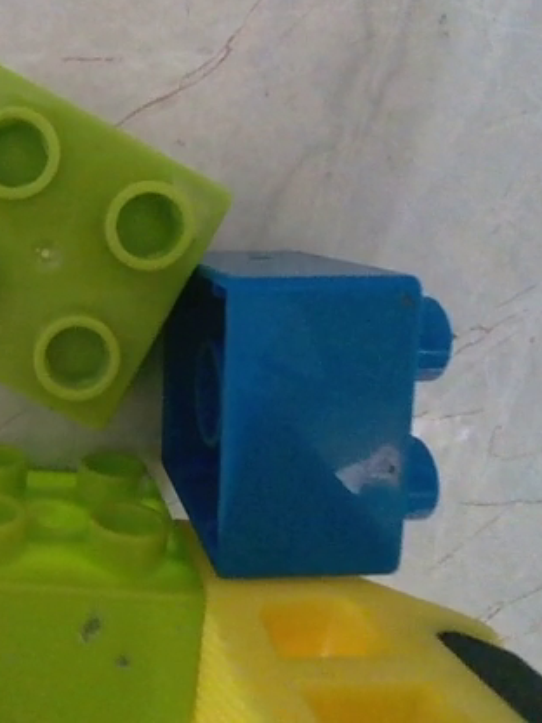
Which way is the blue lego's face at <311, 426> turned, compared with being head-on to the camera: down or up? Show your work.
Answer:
Normal (right, down, forward): x=0.33, y=0.21, z=-0.92
Result: Down
